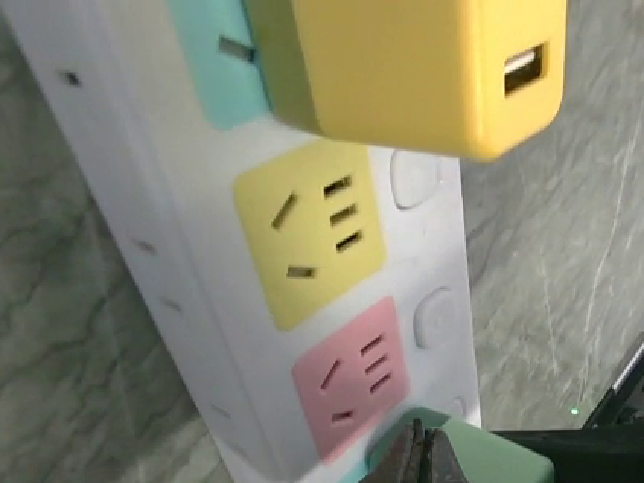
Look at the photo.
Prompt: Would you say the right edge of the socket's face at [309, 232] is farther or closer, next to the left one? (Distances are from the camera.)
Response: Farther

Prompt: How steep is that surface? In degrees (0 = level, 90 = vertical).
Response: 2°

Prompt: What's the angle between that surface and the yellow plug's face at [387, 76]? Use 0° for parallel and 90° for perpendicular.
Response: 84°

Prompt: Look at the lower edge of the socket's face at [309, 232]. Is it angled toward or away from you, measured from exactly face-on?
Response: Away

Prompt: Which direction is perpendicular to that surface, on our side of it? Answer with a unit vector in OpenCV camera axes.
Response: [0.64, 0.22, -0.74]

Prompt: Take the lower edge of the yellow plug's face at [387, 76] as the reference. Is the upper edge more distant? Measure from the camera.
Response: No

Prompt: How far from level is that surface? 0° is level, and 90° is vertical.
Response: 86°

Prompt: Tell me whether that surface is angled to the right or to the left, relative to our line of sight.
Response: Left

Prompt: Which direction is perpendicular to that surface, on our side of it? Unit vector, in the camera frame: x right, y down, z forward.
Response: [-0.68, 0.44, -0.59]

